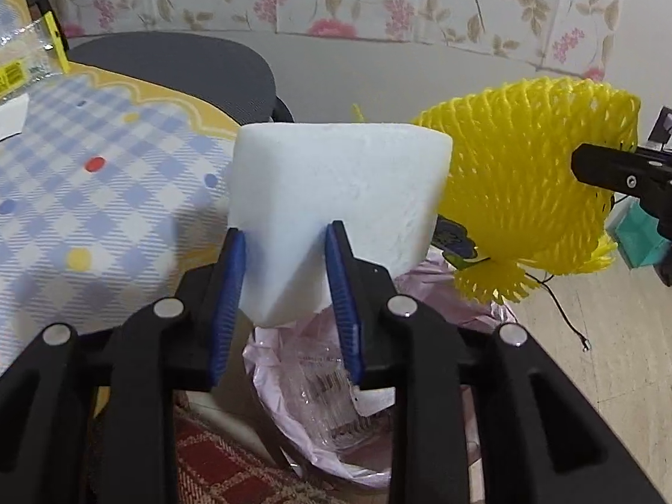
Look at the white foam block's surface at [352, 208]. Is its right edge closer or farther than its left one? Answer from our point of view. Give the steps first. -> Normal (right, down, forward): [0.65, 0.38, -0.66]
Result: farther
